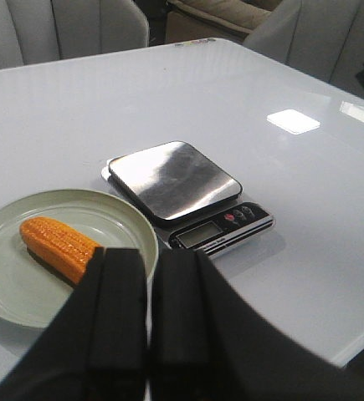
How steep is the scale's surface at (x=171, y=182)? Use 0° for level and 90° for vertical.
1°

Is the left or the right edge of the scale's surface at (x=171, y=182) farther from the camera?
right

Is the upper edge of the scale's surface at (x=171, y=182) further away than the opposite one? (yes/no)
yes

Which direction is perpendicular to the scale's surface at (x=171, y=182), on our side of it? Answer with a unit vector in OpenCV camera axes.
[0.13, -0.78, -0.62]

